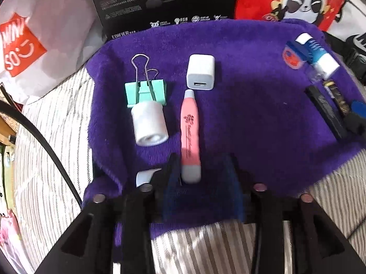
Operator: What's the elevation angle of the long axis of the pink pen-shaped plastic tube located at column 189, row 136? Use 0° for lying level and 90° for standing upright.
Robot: 0°
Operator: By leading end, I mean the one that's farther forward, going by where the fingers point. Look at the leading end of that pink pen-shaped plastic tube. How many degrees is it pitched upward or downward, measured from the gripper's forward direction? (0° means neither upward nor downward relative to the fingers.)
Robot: 48° up
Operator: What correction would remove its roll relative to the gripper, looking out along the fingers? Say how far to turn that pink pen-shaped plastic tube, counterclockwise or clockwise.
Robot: Turn it 5° CW
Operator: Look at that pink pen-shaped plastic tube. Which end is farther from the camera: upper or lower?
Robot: Upper
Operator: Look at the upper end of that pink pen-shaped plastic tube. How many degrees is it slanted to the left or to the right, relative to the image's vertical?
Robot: 2° left
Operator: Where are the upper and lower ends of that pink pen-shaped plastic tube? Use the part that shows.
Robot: column 188, row 89 and column 192, row 183
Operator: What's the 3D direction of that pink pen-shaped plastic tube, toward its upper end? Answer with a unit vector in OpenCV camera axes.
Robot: x=-0.02, y=-0.94, z=0.33
